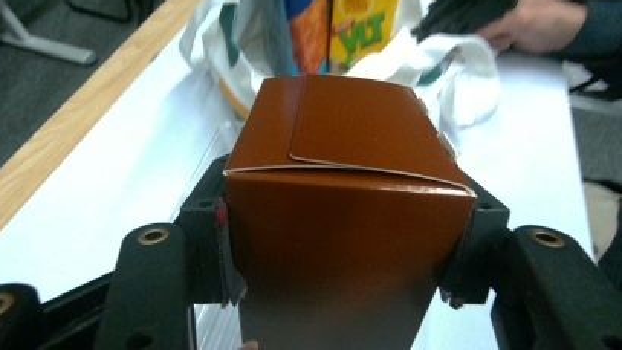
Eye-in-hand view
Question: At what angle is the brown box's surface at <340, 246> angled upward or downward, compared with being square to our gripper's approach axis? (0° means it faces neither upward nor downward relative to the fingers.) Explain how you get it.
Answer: Normal (right, down, forward): [-0.02, 0.53, -0.85]
Fingers: [-0.04, -0.32, 0.95]
Result: down by 13°

